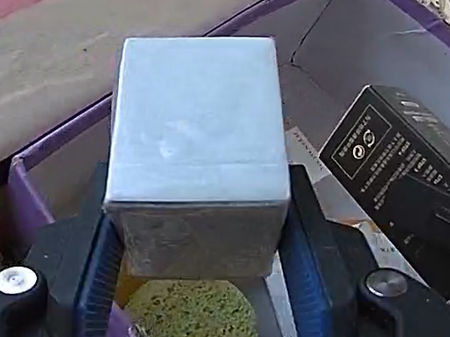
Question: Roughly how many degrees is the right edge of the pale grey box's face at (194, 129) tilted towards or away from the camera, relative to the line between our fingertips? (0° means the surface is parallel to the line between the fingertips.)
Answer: 1 degree towards the camera.

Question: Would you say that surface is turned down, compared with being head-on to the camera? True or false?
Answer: False.

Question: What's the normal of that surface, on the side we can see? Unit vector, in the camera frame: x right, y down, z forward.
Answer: x=0.04, y=-0.47, z=-0.88

